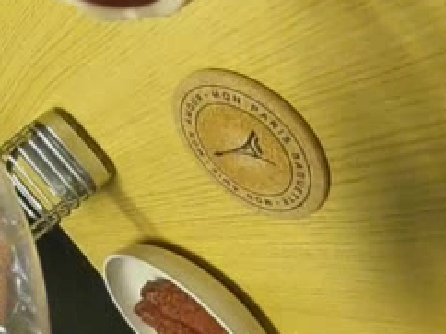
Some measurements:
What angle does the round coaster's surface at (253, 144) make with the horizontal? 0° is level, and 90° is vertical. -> 2 deg.
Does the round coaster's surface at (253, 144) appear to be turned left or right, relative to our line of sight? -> Left.
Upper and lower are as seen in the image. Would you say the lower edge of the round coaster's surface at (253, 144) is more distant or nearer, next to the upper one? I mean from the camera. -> More distant.
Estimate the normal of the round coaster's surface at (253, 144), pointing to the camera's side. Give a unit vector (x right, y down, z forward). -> (-0.60, 0.56, -0.57)
